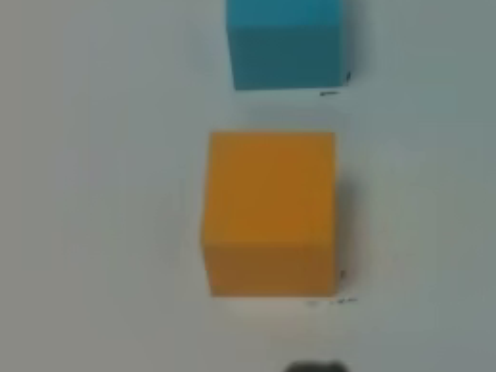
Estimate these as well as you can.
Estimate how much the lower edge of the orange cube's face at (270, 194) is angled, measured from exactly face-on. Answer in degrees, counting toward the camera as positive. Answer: 29
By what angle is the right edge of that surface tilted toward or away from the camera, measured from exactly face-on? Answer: Toward the camera by 4°
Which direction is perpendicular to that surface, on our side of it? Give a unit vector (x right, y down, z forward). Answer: (-0.07, -0.49, -0.87)
